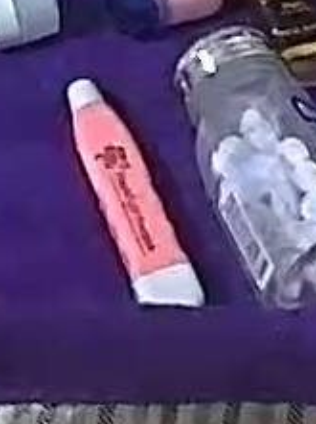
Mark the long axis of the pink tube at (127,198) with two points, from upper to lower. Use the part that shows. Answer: (77,80) and (179,316)
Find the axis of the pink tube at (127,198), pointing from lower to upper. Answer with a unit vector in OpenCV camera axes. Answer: [-0.33, -0.74, 0.59]
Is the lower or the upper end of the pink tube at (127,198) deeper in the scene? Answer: the upper end
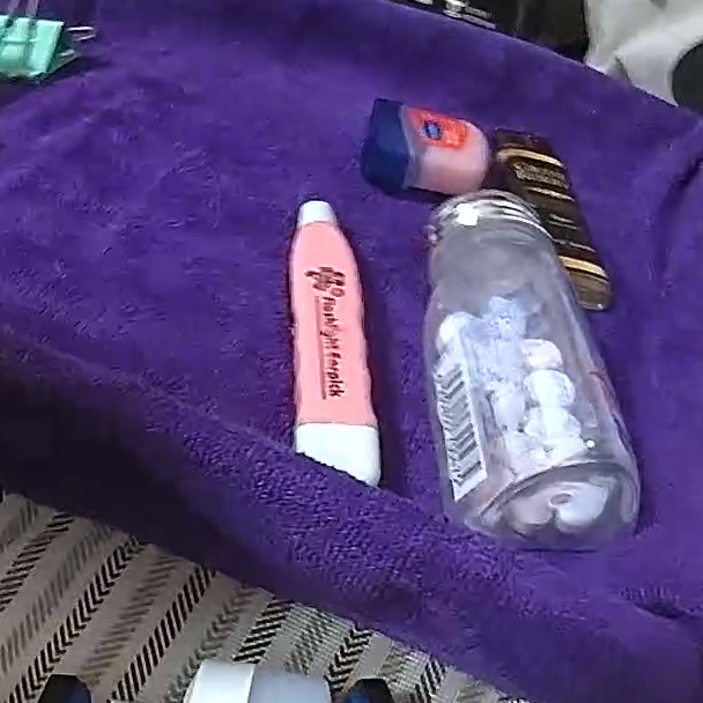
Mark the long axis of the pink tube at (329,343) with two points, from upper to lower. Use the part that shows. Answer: (315,200) and (339,487)
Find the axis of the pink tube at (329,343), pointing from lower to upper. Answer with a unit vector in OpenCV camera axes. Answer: [-0.07, -0.75, 0.66]
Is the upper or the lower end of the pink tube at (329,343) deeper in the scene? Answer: the upper end
